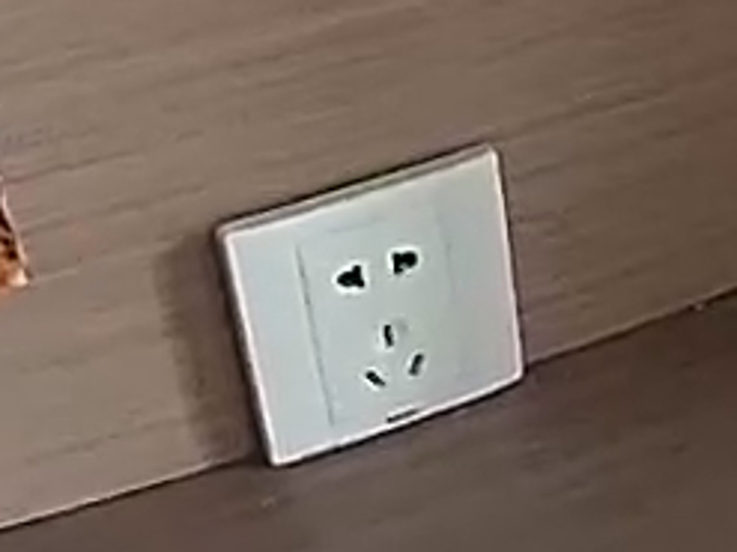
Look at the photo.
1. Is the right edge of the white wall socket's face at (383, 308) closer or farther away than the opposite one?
Farther away
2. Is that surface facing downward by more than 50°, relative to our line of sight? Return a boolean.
False
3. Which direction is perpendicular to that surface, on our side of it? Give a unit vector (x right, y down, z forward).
[0.37, 0.47, -0.80]
